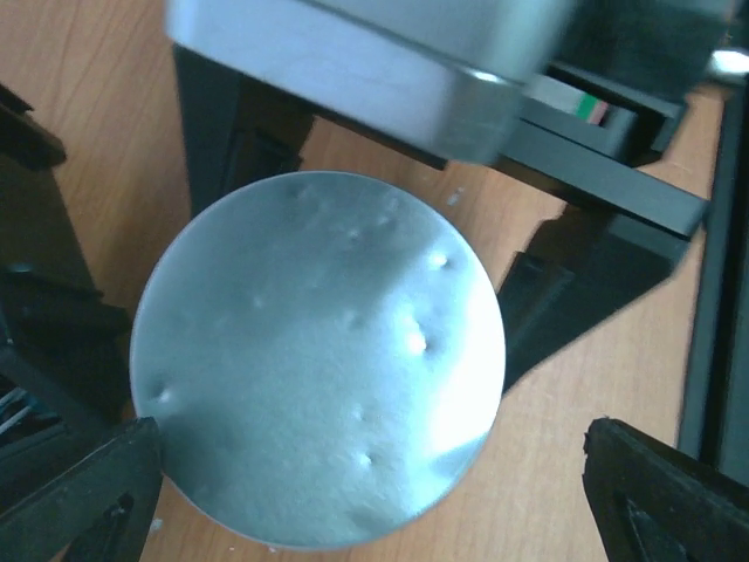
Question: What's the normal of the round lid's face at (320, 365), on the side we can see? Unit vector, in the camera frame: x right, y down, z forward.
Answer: [0.01, -0.22, -0.98]

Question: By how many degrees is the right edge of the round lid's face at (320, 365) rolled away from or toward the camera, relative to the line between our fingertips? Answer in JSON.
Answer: {"direction": "none", "degrees": 0}

